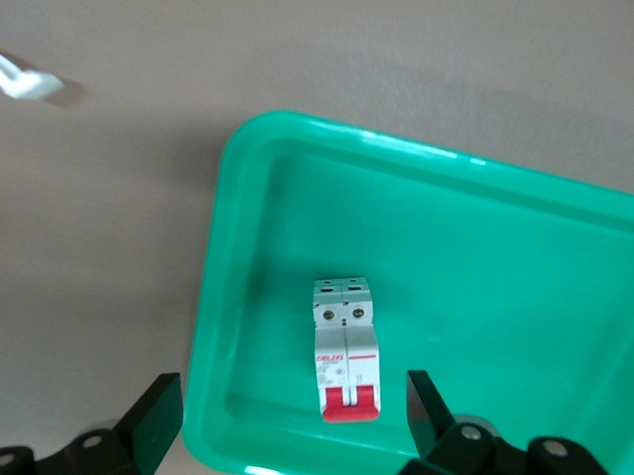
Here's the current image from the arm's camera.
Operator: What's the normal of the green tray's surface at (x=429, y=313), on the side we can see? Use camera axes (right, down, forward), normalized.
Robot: (-0.03, 0.29, -0.96)
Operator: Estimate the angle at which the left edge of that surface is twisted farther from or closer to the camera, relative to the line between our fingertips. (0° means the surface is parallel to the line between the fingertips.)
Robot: 2 deg farther
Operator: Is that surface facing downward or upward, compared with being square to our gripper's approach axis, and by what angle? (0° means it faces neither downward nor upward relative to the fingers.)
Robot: 10 deg down
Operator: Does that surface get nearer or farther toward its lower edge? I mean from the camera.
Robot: farther
